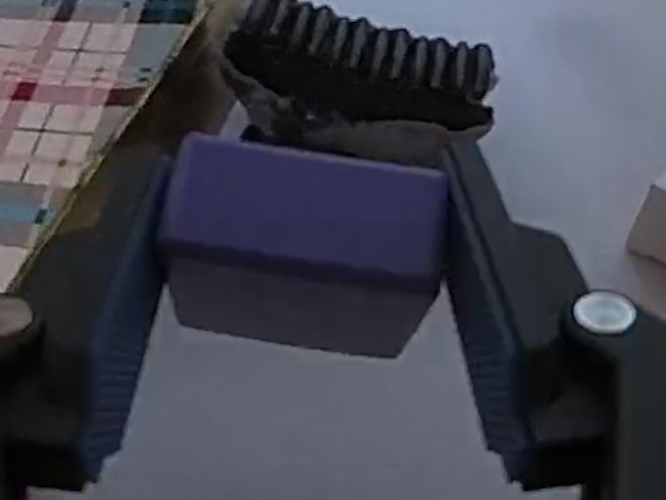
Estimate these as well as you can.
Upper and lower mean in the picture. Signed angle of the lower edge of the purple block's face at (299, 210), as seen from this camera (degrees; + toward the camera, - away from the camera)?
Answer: 26
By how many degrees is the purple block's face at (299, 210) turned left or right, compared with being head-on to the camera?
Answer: 2 degrees right
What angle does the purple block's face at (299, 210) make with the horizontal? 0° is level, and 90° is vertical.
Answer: 15 degrees
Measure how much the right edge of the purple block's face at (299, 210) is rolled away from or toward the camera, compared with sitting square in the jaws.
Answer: 1 degree away
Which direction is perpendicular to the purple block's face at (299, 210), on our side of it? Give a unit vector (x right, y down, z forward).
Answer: (0.06, -0.39, -0.92)
